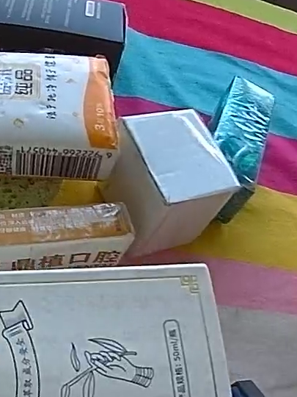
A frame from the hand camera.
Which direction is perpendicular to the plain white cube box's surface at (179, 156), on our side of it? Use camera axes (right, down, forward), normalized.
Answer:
[0.30, -0.52, -0.80]
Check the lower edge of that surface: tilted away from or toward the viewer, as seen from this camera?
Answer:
toward
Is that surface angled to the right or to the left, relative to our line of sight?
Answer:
right
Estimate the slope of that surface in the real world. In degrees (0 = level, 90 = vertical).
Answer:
1 degree
